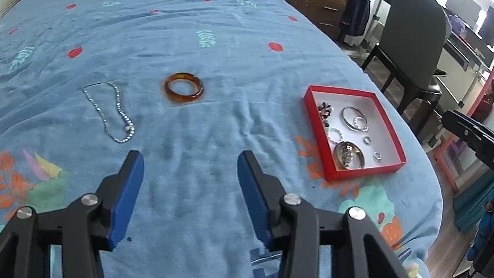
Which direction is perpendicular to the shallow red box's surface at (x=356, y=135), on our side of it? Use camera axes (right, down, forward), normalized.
[0.21, -0.56, -0.80]
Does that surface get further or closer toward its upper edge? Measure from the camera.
further
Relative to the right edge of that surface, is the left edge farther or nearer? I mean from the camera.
nearer
